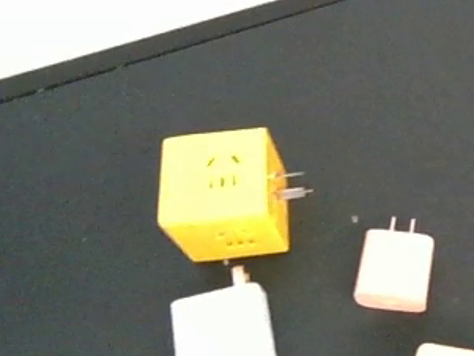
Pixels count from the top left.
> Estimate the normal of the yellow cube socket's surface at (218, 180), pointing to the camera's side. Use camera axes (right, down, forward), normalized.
x=-0.26, y=-0.45, z=-0.85
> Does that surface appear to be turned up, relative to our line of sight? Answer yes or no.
yes
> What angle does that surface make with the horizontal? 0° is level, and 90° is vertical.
4°
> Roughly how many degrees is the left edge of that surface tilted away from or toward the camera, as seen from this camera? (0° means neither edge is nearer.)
away by 19°
